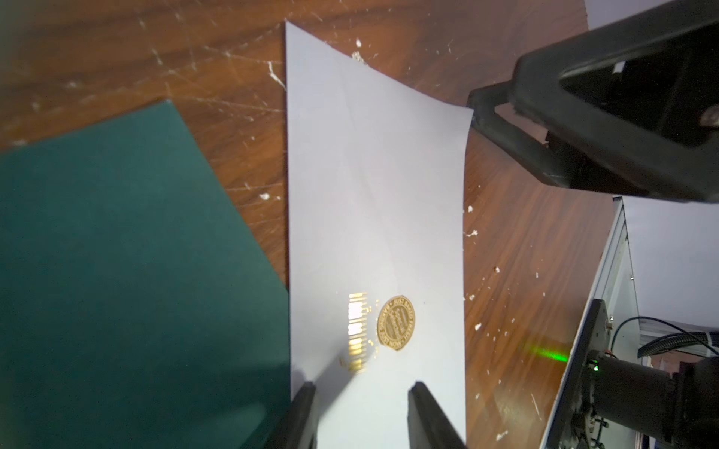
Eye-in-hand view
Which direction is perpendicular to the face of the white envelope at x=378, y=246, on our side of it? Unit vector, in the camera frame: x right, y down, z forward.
[0.59, -0.06, -0.81]
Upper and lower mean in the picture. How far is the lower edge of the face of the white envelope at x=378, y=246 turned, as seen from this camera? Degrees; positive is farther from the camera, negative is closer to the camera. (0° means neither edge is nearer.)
0
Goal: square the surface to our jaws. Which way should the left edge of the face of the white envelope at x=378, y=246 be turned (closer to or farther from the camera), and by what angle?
turn it 36 degrees farther from the camera
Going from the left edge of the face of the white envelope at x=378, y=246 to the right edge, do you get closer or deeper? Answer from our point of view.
deeper
